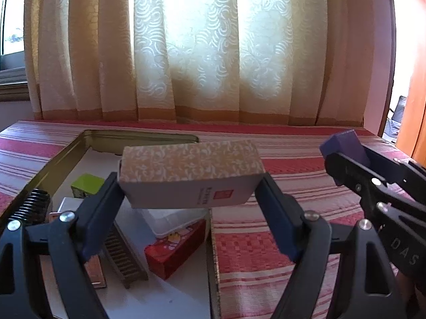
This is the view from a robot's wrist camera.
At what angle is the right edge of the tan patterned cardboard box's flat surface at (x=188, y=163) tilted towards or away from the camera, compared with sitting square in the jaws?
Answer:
2° away
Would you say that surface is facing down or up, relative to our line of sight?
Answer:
Up
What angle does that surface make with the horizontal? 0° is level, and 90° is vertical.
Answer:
25°
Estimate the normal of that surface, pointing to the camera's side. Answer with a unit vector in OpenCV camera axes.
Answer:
x=0.14, y=-0.57, z=-0.81
